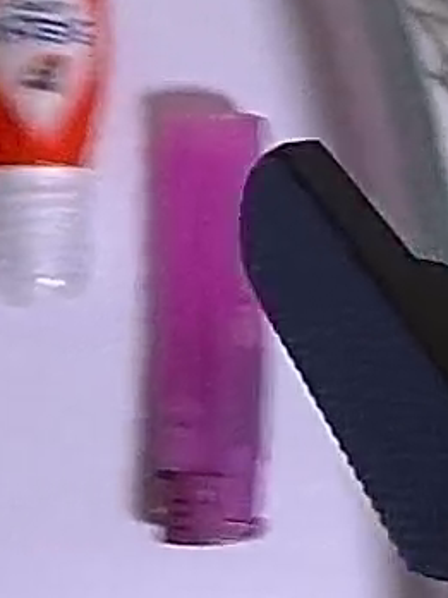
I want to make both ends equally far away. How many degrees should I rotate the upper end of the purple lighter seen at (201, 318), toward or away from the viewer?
Turn it toward the viewer by 3°.
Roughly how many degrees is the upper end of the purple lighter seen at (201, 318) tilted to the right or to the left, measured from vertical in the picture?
To the left by 1°.
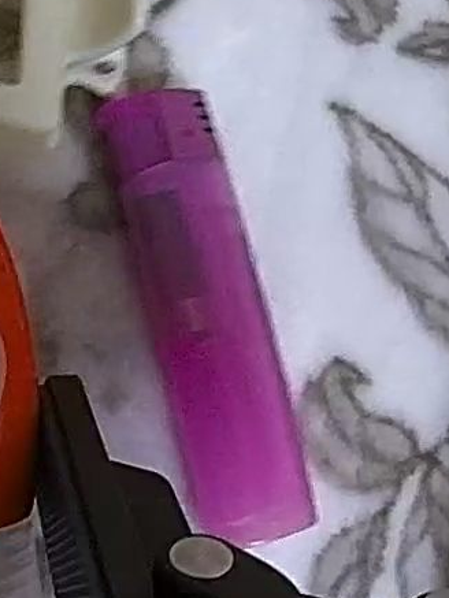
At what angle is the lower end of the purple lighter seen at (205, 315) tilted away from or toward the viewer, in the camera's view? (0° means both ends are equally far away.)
Toward the viewer by 5°.
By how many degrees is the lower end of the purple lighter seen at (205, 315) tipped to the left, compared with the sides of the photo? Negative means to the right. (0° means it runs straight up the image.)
-14
